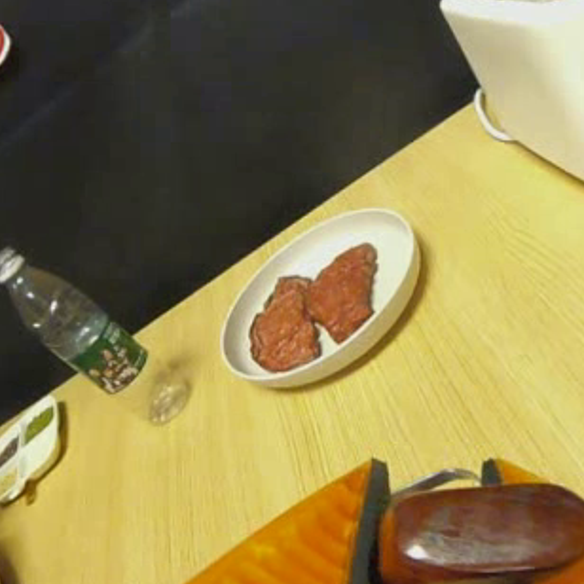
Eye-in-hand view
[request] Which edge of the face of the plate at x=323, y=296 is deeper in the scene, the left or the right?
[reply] left
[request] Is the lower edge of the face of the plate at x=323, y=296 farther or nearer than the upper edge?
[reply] nearer
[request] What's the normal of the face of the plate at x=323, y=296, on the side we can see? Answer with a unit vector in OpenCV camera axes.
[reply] (-0.60, -0.63, -0.50)
